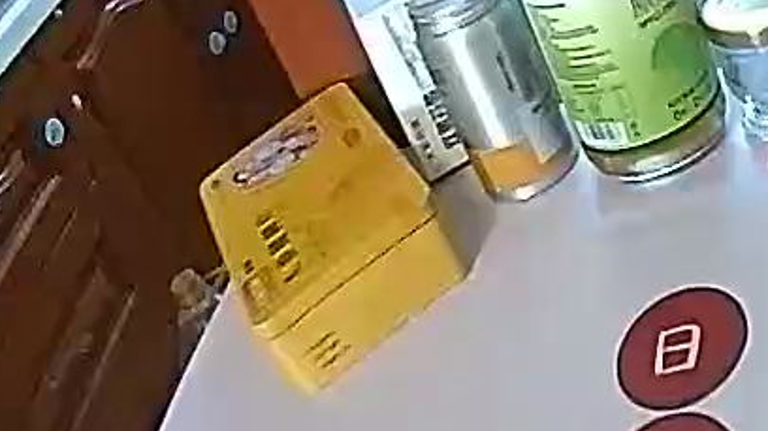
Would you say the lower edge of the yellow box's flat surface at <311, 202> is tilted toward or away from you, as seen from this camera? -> toward
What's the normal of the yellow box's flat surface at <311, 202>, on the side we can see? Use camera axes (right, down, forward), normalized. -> x=-0.46, y=-0.74, z=-0.49
